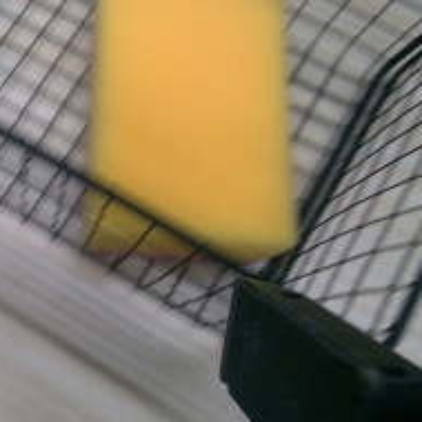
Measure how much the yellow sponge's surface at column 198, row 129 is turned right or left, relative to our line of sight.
Right by 20 degrees
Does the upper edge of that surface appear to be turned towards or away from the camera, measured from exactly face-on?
Away
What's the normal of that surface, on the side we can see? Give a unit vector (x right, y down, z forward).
(0.34, -0.33, -0.88)
